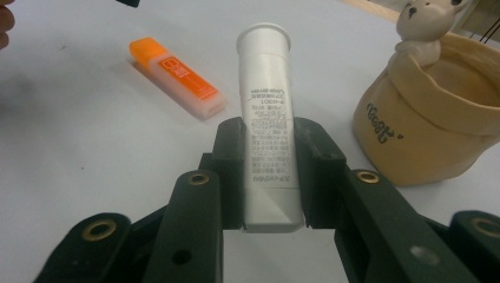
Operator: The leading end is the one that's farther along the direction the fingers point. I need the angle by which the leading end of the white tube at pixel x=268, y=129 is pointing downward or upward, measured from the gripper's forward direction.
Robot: 52° upward.
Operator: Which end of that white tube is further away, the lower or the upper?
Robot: The upper end.
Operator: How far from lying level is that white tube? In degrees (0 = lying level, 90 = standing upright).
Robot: 20°.
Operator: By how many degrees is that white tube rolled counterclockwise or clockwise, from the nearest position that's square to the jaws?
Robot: 3° counterclockwise.
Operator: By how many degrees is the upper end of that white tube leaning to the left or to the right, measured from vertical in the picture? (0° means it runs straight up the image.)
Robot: 4° to the left.
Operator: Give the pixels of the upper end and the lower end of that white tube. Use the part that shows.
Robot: x=260, y=23 and x=275, y=232
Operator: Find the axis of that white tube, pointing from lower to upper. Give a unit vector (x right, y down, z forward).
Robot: (-0.04, -0.94, 0.33)
